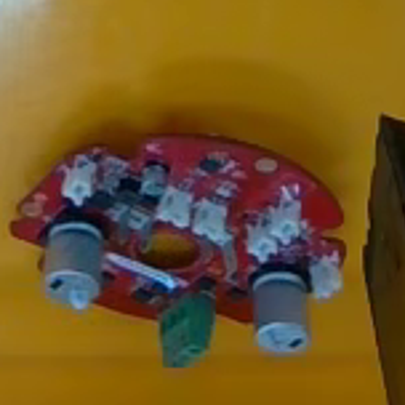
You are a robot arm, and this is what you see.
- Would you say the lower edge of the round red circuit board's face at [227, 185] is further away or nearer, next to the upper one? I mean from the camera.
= Further away.
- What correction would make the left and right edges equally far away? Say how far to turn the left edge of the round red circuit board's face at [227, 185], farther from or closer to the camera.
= Turn it farther from the camera by 1 degree.
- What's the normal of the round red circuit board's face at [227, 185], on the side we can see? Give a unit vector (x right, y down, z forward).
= [0.00, 0.83, -0.55]
